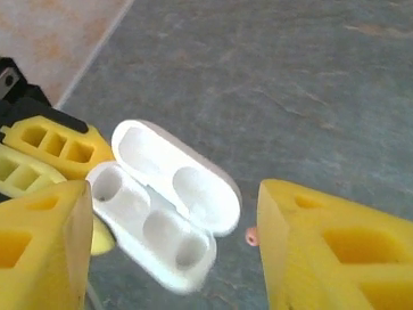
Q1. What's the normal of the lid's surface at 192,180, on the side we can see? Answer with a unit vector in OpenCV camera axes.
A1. (-0.36, 0.20, -0.91)

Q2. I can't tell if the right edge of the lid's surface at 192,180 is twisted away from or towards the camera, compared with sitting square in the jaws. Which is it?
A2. towards

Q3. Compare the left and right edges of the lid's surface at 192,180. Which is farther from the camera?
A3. left

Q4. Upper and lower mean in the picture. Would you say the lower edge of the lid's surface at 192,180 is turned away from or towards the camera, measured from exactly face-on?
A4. away

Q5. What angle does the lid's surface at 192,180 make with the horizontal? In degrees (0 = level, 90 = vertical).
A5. 31°

